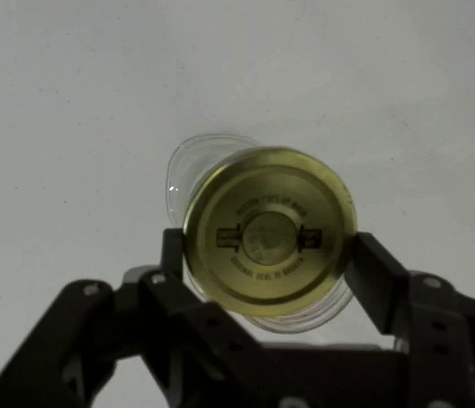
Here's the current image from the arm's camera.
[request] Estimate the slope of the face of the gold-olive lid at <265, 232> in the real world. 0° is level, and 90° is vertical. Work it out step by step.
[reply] Normal (right, down, forward): [0.13, 0.28, -0.95]
Up: [0.23, 0.25, -0.94]
Result: 6°
